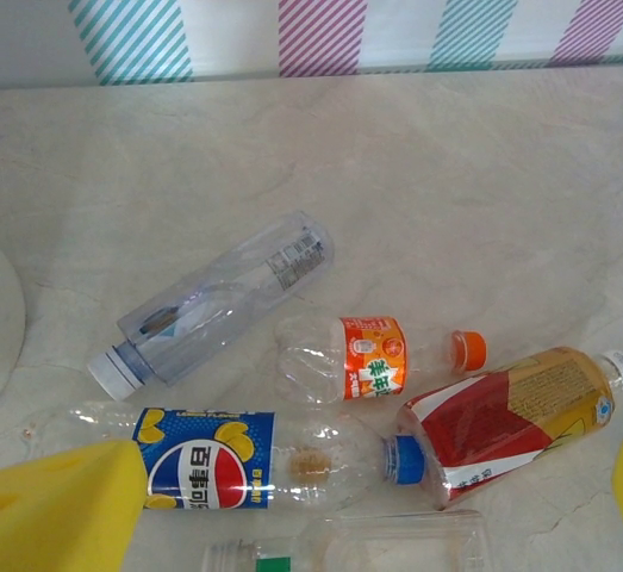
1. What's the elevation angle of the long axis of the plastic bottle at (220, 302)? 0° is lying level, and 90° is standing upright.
7 degrees
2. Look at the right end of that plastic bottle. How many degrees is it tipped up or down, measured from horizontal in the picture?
up by 36 degrees
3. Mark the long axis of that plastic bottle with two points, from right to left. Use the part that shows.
(323, 227) and (104, 387)
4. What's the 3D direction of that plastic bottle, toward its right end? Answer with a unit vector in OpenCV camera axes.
(0.77, -0.60, 0.22)
